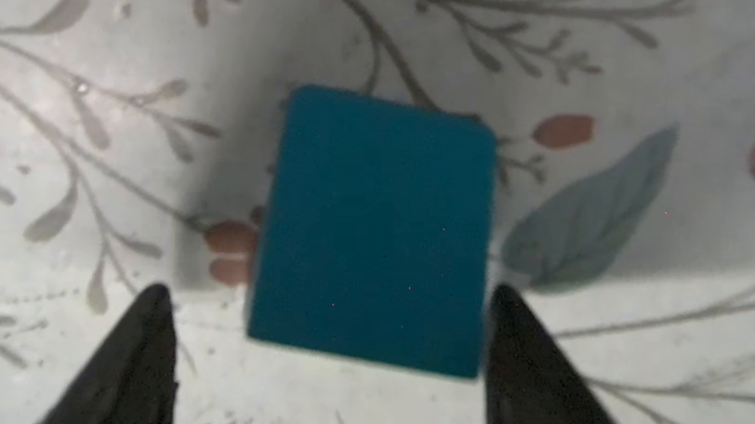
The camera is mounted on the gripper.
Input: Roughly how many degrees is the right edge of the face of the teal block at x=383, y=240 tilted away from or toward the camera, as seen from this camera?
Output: 9° away
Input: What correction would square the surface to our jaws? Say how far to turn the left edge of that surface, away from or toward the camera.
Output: turn it 4° away from the camera
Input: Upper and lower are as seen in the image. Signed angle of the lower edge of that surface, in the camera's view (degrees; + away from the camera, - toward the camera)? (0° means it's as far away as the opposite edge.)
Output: 8
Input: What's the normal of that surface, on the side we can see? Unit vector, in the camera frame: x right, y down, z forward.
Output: x=0.14, y=0.10, z=-0.98
